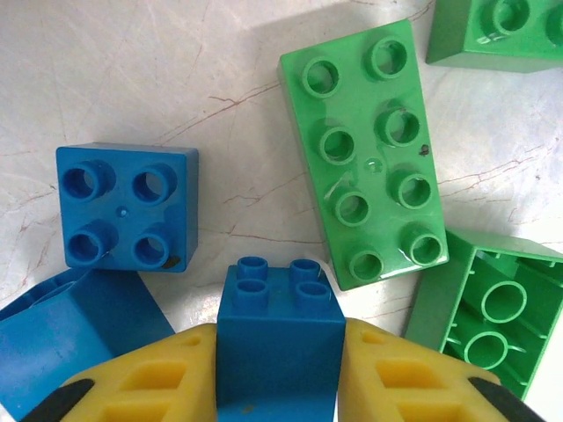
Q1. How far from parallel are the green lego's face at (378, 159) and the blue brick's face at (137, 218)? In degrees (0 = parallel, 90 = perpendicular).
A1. 2 degrees

